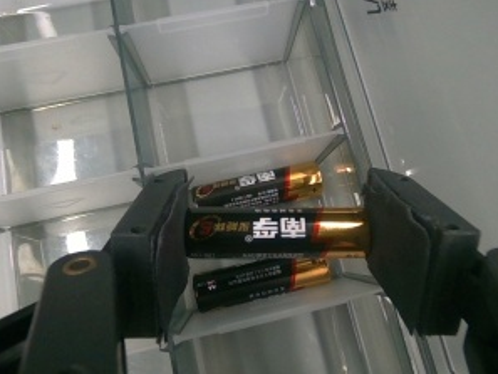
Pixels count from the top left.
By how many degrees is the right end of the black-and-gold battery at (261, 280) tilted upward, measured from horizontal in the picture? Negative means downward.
10
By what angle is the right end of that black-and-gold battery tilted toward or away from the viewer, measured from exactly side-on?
3 degrees away from the viewer
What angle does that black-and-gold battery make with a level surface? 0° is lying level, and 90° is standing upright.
0 degrees
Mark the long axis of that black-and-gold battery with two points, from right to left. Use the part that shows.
(329, 269) and (194, 292)
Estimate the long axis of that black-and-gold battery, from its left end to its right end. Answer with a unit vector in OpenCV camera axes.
(0.99, -0.15, 0.06)
